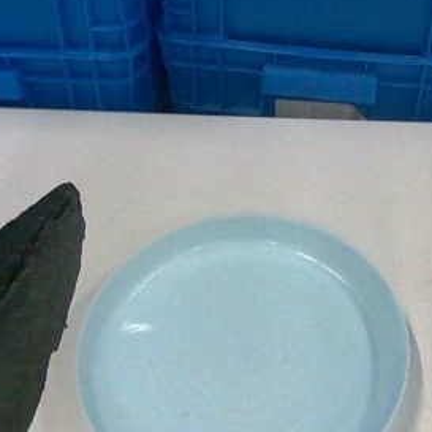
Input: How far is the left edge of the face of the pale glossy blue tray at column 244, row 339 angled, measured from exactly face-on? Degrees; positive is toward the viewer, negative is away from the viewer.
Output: 0
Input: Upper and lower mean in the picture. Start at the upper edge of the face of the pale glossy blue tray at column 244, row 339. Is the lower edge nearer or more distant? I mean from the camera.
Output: nearer
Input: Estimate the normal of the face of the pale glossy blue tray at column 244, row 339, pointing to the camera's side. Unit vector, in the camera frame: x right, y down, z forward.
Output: [-0.03, -0.73, -0.68]
